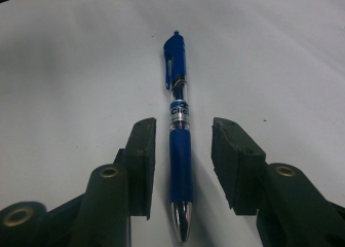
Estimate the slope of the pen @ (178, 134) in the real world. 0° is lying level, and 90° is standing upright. 0°
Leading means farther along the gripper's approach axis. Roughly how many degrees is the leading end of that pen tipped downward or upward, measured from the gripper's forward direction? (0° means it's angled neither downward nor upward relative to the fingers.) up by 38°
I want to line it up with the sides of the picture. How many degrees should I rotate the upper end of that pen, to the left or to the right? turn it right by 2°
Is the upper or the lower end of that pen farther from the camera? upper
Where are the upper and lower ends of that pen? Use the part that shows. (174, 31) and (183, 241)
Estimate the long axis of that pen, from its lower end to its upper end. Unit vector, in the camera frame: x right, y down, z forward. x=-0.02, y=-0.83, z=0.56
